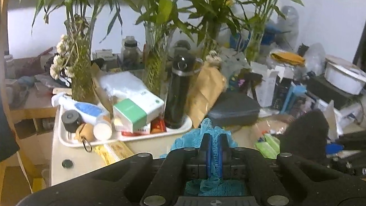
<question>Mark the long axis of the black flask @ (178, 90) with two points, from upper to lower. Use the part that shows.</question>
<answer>(187, 52) and (171, 128)</answer>
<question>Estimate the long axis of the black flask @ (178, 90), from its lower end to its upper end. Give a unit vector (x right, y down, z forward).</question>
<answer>(0.19, -0.84, -0.51)</answer>
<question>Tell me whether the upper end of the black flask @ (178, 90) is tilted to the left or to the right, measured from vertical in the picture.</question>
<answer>to the right</answer>
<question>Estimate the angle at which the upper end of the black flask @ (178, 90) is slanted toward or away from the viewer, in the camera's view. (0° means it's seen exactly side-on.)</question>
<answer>toward the viewer by 28°</answer>
